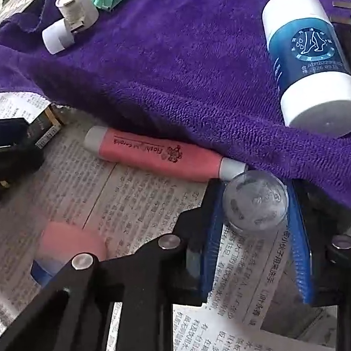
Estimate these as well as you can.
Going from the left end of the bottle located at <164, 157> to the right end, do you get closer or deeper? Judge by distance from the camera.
closer
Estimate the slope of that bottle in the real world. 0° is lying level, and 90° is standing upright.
2°
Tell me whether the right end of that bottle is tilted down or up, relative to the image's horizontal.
down
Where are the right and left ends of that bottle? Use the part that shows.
<246, 172> and <84, 138>
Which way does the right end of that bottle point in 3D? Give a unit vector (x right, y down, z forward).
x=0.91, y=0.19, z=-0.36
